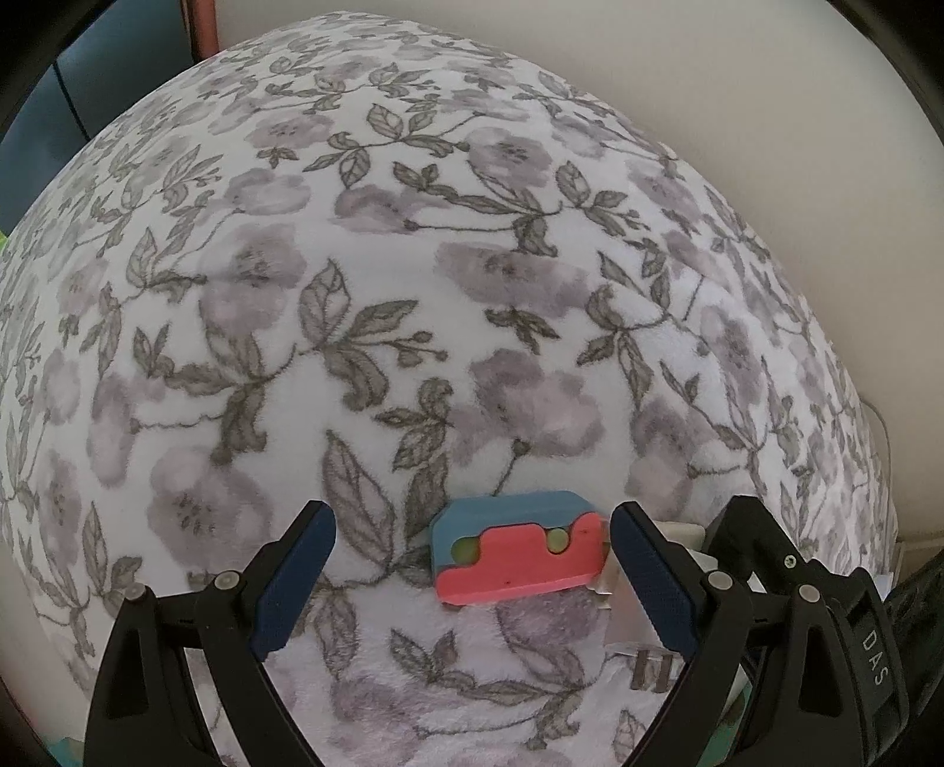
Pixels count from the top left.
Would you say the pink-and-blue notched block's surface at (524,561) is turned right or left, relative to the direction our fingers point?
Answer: Right
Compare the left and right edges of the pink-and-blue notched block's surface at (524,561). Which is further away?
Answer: The right edge
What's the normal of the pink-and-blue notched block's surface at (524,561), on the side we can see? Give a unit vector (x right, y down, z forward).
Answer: [0.17, -0.31, -0.94]
